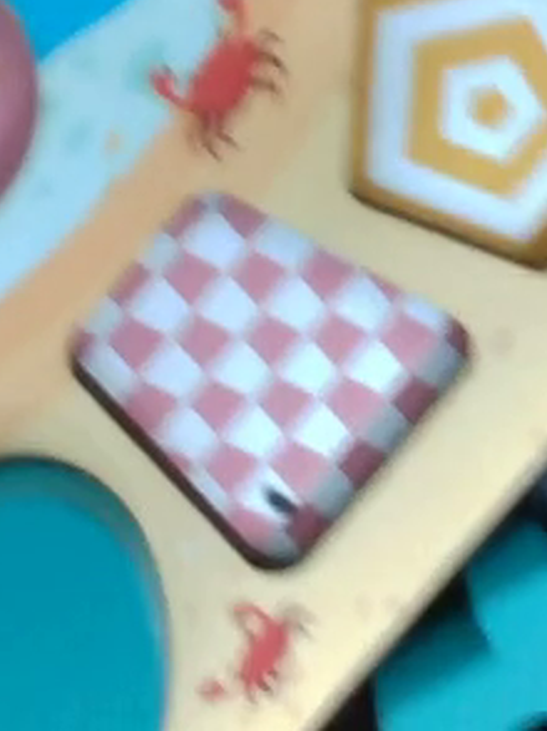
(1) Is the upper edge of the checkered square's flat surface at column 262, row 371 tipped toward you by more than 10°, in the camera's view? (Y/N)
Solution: Y
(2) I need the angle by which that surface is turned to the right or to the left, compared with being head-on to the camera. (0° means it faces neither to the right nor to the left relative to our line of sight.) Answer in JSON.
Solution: {"direction": "right", "degrees": 1}
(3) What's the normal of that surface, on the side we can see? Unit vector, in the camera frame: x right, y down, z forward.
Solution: x=0.03, y=0.35, z=-0.93
